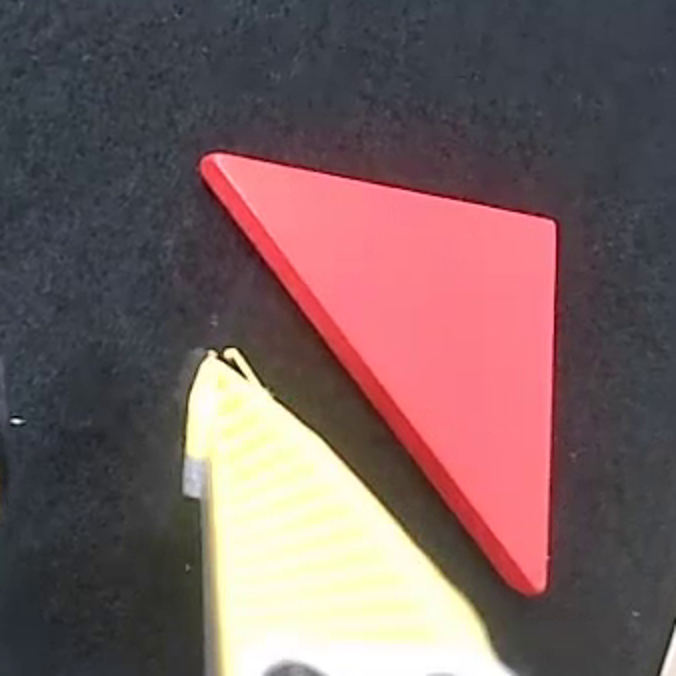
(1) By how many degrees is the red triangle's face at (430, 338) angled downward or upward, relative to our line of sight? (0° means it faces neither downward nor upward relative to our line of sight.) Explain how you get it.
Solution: Normal (right, down, forward): [0.44, -0.13, -0.89]
Result: 9° up
